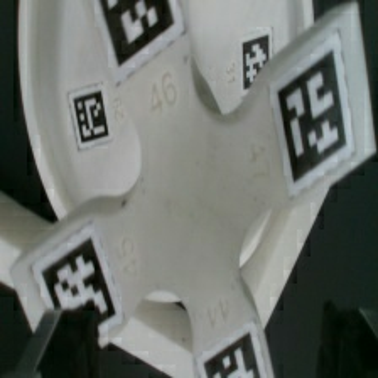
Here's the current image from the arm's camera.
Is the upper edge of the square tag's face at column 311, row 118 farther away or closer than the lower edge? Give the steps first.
Normal (right, down, forward): (0.06, 0.31, -0.95)
Result: closer
